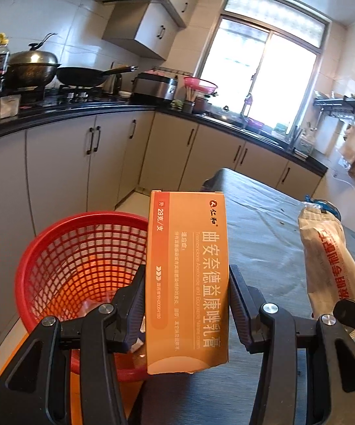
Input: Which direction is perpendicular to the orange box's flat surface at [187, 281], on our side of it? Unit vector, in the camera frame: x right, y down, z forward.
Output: [0.11, -0.38, -0.92]
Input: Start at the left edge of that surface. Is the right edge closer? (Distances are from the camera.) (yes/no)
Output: No
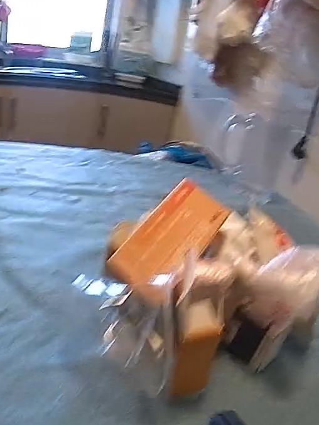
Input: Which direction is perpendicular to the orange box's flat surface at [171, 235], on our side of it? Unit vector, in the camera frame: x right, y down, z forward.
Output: [0.21, -0.55, -0.81]
